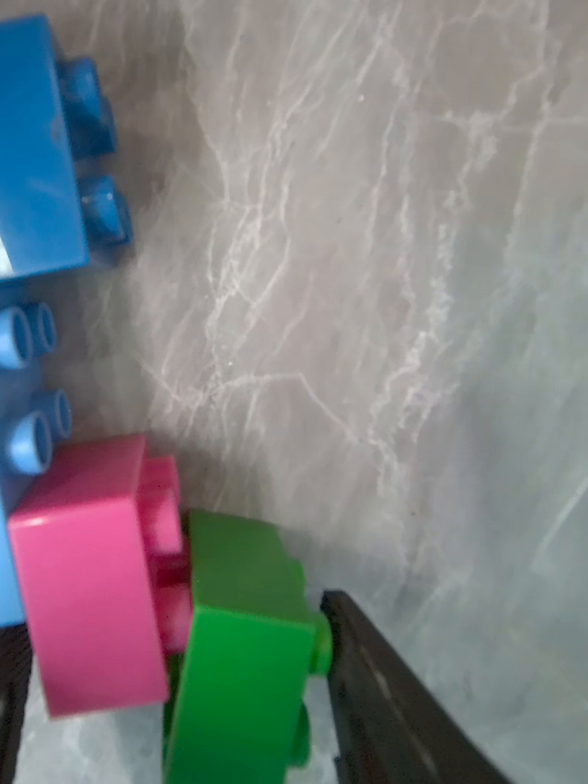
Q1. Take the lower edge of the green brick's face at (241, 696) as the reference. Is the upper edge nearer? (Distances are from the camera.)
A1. yes

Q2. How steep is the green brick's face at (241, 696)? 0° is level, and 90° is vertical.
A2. 1°

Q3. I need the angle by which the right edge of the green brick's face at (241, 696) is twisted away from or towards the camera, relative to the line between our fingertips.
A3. 0°

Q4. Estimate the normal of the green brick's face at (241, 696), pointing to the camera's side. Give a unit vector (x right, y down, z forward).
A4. [0.22, 0.20, -0.95]

